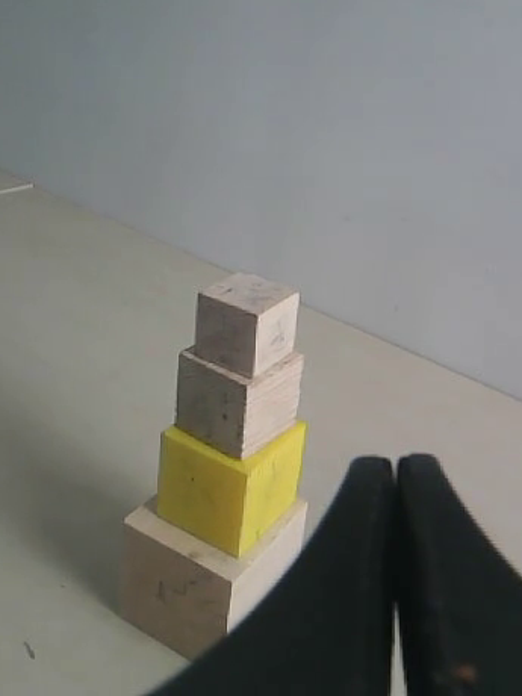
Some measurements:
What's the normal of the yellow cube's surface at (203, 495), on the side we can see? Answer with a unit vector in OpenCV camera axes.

[-0.57, 0.36, -0.74]

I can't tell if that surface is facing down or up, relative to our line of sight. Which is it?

Down

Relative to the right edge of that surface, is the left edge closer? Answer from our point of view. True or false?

False

